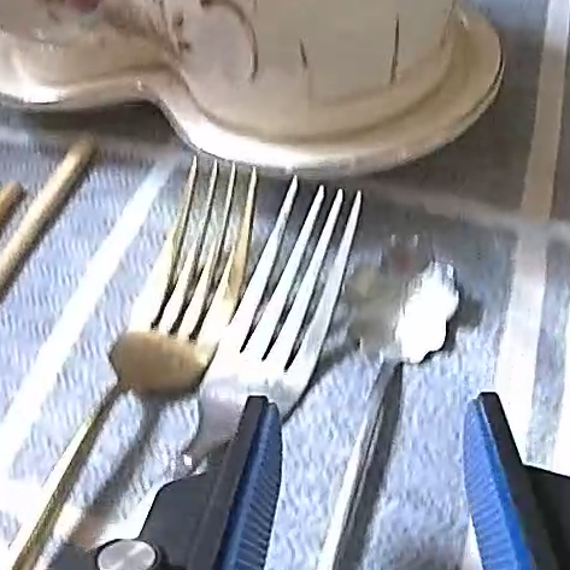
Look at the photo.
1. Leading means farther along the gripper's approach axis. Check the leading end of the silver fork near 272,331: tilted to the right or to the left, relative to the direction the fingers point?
Right.
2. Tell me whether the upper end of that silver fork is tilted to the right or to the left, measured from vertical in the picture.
Right.
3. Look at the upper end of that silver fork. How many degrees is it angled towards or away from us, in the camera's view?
22° away.
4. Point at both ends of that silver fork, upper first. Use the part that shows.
359,192 and 187,470
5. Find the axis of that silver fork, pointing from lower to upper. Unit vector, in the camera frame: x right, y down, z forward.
x=0.49, y=-0.77, z=0.42
